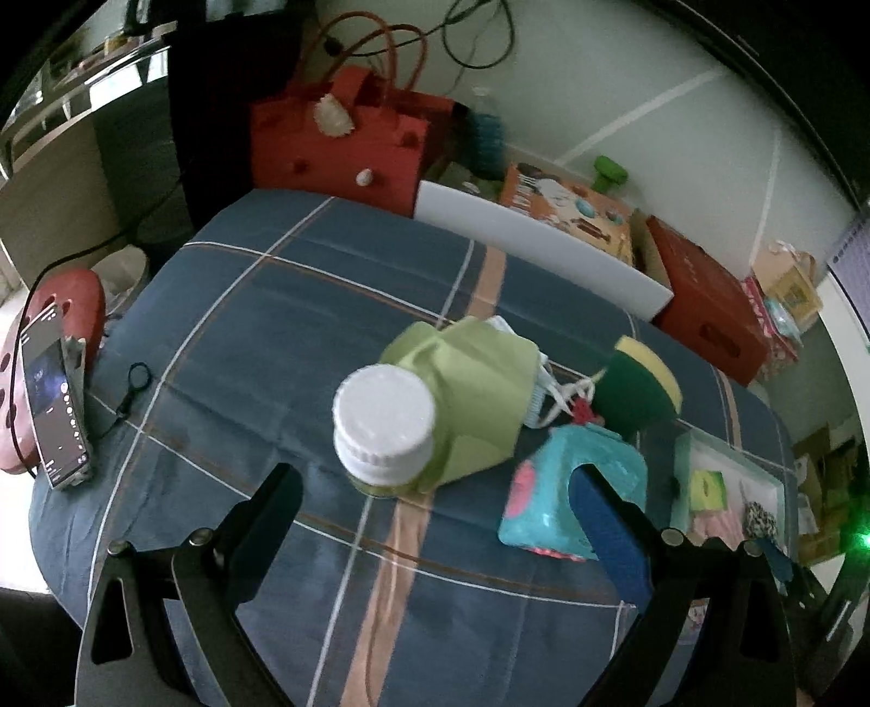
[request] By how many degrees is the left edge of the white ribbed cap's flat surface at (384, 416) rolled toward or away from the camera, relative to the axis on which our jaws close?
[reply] 7° toward
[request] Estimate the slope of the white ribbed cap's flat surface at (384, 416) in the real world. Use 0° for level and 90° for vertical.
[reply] 5°
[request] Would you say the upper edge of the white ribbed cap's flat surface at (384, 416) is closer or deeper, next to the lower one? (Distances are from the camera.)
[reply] deeper
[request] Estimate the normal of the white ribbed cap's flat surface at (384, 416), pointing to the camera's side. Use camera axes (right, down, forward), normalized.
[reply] x=0.14, y=-0.54, z=-0.83
